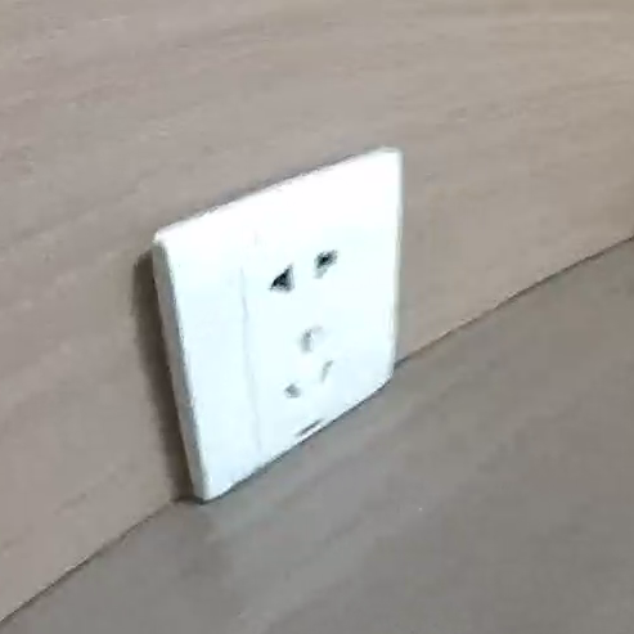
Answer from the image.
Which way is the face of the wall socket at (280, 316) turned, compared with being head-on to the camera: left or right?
right

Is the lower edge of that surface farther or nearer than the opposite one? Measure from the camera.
farther

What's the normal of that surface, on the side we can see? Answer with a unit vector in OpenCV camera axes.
(0.70, 0.30, -0.64)

